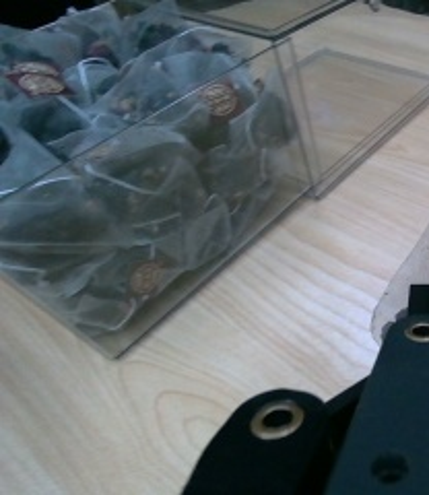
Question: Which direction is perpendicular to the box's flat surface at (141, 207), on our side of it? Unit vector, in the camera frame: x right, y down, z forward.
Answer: x=0.59, y=0.36, z=-0.73

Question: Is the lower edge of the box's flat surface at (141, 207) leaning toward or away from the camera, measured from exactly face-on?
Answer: Away from the camera

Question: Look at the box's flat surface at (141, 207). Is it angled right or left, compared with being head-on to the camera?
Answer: Right

